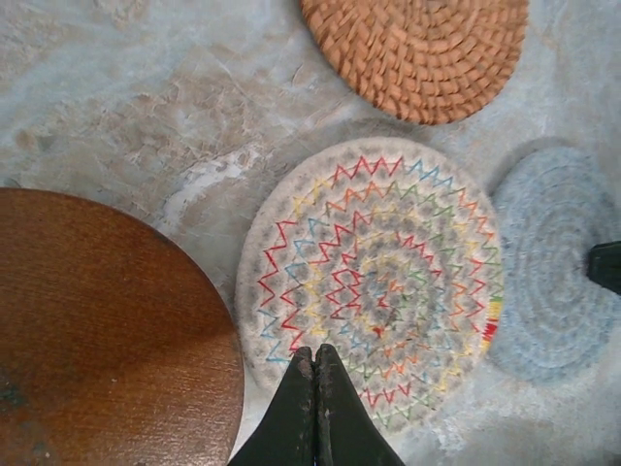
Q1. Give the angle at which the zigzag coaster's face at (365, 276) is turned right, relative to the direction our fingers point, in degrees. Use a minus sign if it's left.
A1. 24

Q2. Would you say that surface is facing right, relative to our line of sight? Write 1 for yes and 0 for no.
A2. 1

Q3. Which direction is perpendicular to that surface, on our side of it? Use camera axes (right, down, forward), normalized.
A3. (0.38, 0.05, -0.93)

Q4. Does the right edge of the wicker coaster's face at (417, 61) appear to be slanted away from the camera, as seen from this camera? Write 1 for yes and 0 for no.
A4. 1

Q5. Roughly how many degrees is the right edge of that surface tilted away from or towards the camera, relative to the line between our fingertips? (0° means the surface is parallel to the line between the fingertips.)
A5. away from the camera by 24°

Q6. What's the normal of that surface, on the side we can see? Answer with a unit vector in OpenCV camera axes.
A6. (0.40, 0.01, -0.92)

